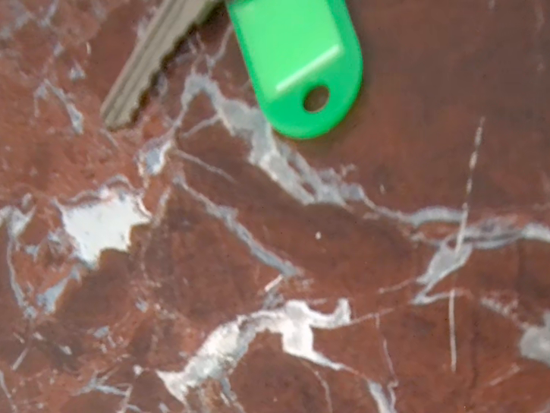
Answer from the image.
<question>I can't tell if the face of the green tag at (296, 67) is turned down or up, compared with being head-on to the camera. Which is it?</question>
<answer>up</answer>
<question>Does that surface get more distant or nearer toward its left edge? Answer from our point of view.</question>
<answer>more distant</answer>
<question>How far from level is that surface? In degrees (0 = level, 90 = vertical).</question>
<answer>6 deg</answer>
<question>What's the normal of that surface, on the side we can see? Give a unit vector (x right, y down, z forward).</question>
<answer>x=-0.36, y=-0.33, z=-0.87</answer>
